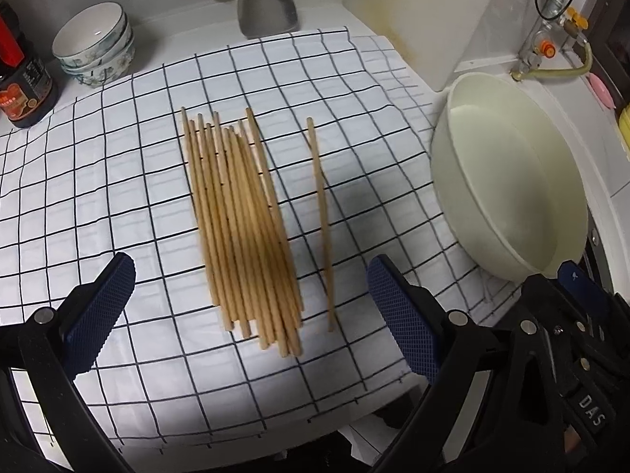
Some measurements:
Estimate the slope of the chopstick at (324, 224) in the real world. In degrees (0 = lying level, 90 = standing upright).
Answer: 1°
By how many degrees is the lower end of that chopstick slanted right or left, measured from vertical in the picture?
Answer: 6° right
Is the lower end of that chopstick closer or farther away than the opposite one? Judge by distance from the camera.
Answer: Closer
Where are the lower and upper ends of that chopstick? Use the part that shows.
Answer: (332, 330) and (309, 117)
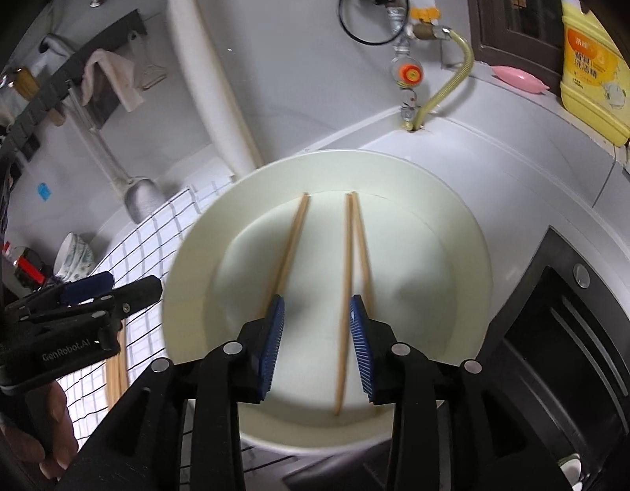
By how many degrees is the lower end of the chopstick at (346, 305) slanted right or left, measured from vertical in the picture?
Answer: 3° left
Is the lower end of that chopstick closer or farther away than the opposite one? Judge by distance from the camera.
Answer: Closer
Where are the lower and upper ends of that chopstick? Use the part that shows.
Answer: (338, 415) and (349, 193)
